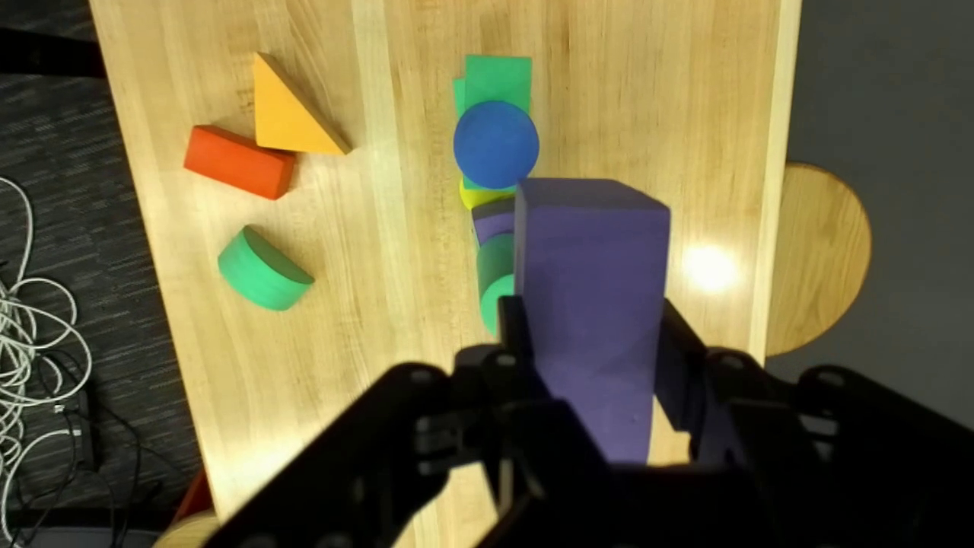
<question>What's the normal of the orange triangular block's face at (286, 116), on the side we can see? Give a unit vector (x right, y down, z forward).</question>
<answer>[0.17, 0.23, -0.96]</answer>
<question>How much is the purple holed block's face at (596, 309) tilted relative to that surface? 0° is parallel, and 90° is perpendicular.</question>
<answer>10°.</answer>
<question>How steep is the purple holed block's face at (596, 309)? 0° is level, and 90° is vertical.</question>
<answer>10°.</answer>
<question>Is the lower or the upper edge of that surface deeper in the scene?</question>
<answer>Lower.</answer>
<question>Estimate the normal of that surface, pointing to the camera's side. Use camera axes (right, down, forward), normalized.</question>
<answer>[0.01, 0.15, -0.99]</answer>
